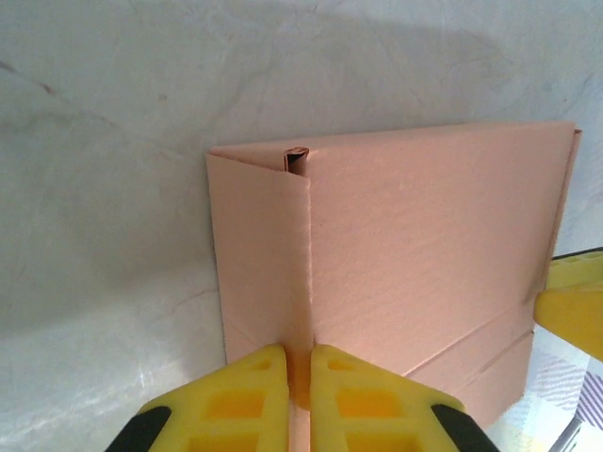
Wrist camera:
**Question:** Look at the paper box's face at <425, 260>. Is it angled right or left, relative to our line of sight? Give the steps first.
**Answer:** Normal (right, down, forward): x=0.60, y=0.22, z=-0.77
Result: Right.

